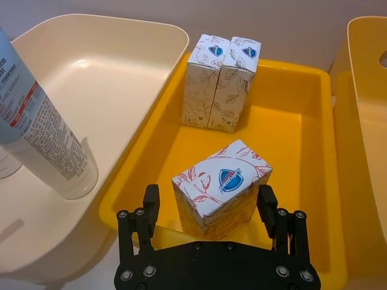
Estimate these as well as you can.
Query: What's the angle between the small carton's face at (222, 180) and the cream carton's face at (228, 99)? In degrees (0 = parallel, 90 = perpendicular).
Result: 87°.
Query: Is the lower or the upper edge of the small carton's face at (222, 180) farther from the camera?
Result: The upper edge.
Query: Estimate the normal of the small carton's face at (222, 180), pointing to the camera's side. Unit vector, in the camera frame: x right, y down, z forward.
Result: (-0.01, -0.58, -0.81)
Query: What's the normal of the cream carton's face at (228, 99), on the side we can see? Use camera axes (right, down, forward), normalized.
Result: (-0.24, 0.76, -0.60)
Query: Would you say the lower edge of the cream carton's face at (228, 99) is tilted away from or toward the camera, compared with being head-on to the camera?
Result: Away from the camera.
